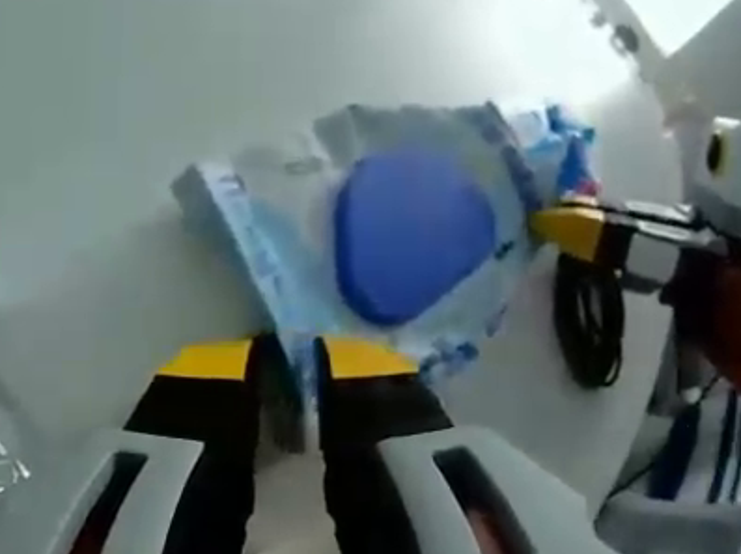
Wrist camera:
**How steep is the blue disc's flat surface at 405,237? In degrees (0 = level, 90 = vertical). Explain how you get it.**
Normal (right, down, forward): x=0.59, y=-0.19, z=-0.79
Up: x=0.56, y=-0.23, z=-0.80
Result: 3°

